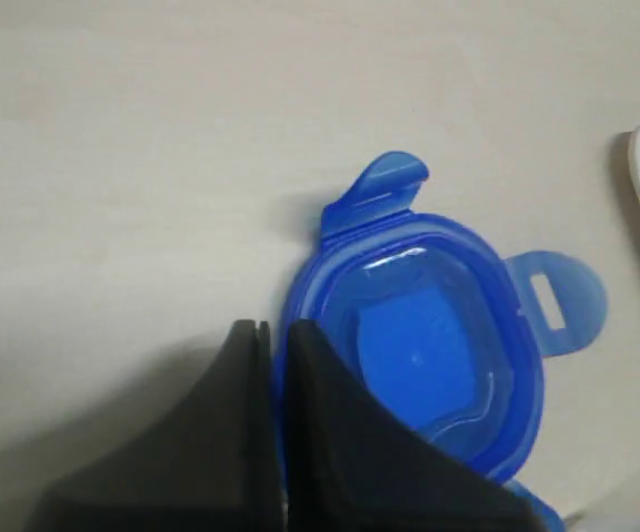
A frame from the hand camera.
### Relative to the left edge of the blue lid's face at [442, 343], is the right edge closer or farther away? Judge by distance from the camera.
Farther away.

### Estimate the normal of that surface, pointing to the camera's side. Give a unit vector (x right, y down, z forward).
[0.46, -0.17, -0.87]

